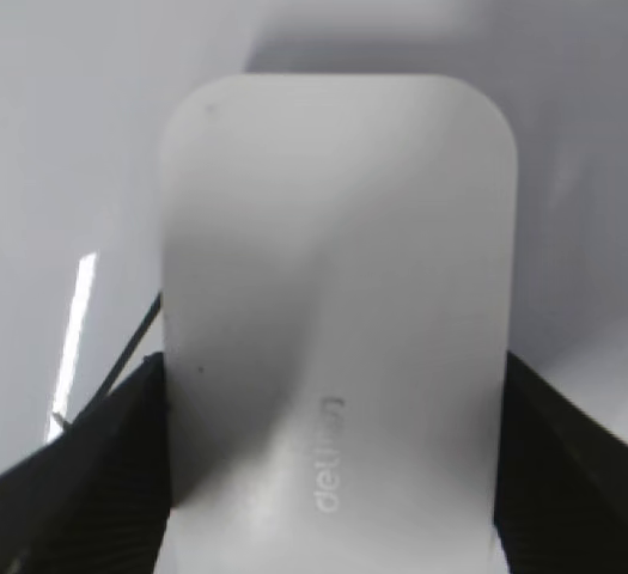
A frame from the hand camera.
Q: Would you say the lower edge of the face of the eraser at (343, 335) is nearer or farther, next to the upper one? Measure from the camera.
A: Farther.
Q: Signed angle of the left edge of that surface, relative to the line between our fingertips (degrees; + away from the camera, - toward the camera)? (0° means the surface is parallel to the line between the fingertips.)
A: 4
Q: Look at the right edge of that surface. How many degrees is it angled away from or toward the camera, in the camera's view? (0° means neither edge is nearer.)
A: 1 degree toward.
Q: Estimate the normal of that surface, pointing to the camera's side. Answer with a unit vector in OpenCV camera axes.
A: x=-0.07, y=0.19, z=-0.98
